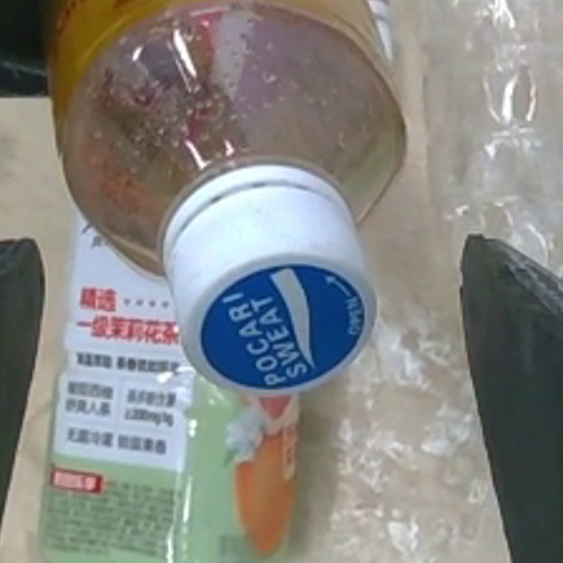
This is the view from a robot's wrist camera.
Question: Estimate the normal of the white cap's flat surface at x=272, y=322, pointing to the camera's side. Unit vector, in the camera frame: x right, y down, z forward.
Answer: x=0.13, y=0.57, z=-0.81

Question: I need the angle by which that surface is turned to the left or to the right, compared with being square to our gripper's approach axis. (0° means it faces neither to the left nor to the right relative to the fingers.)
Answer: to the right by 7°

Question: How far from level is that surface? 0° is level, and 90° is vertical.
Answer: 45°

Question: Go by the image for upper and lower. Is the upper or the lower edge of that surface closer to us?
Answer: the upper edge

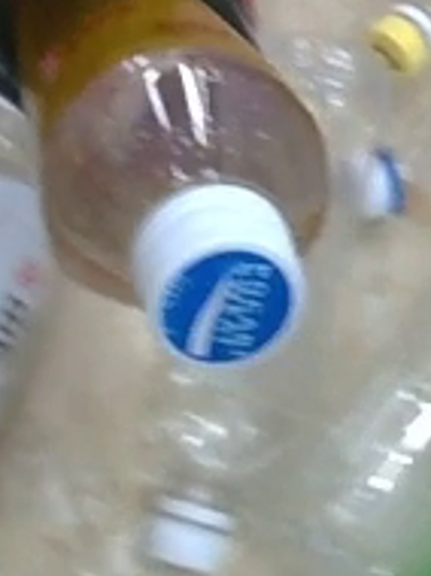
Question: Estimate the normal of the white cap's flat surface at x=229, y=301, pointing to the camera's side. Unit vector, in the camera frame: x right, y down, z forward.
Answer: x=0.18, y=0.54, z=-0.82

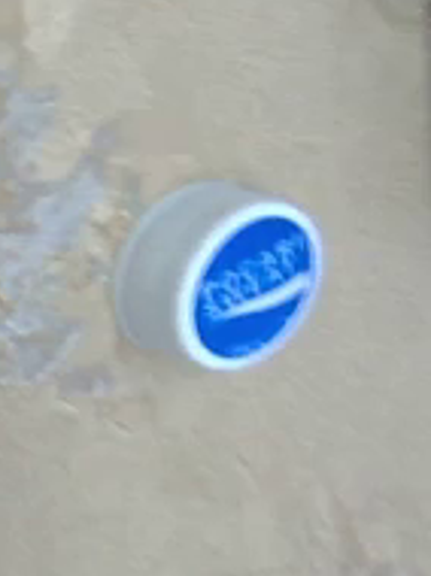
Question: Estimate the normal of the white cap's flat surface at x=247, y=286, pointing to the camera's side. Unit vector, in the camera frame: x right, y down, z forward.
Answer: x=0.68, y=0.23, z=-0.70

